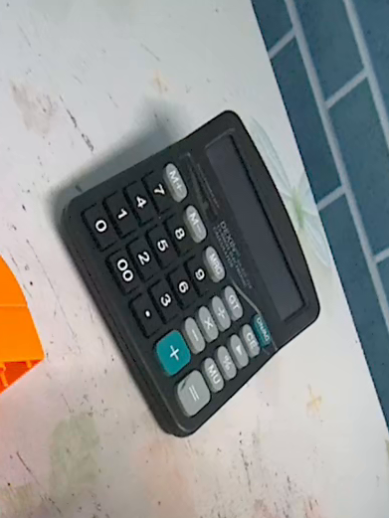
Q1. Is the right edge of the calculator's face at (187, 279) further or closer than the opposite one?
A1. Further.

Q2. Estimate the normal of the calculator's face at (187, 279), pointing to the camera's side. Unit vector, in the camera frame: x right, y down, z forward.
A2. x=0.69, y=-0.42, z=-0.59

